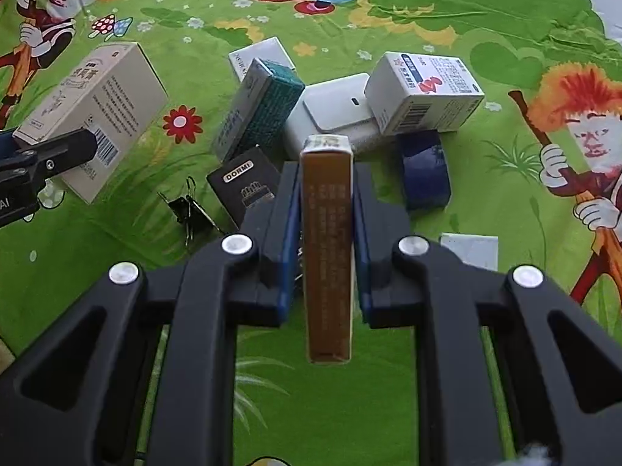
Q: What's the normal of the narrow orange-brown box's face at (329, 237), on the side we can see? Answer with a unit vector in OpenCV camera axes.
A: x=-0.06, y=0.33, z=-0.94
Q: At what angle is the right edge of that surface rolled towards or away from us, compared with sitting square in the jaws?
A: 1 degree towards us
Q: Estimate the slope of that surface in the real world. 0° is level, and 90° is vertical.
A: 37 degrees
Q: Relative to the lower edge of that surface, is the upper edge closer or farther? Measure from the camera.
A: Closer
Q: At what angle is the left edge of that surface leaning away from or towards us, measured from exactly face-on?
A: 1 degree away from us
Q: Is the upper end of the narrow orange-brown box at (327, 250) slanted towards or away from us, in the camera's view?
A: Towards us
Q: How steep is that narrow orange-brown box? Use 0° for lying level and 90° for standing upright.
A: 37 degrees
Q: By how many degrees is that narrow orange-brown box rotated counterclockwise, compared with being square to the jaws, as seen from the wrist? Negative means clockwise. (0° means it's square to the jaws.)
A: 1
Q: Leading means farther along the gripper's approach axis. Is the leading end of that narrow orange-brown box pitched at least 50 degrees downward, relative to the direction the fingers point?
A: No
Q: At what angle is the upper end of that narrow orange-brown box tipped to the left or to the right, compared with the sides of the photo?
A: 1 degree to the left
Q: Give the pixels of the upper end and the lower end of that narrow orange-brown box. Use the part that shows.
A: (326, 135) and (329, 363)
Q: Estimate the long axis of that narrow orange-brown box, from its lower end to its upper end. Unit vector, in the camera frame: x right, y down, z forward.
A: x=-0.01, y=-0.95, z=-0.32
